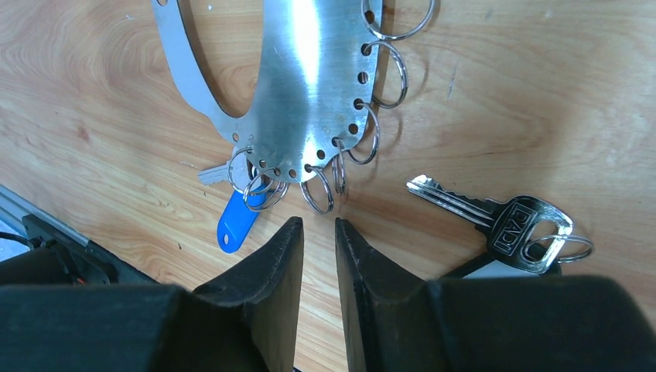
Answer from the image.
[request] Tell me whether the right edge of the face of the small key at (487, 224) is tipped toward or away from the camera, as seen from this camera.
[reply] Toward the camera
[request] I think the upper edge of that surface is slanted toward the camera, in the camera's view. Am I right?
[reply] Yes
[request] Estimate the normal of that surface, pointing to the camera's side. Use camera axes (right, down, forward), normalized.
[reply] (-0.55, 0.17, -0.82)
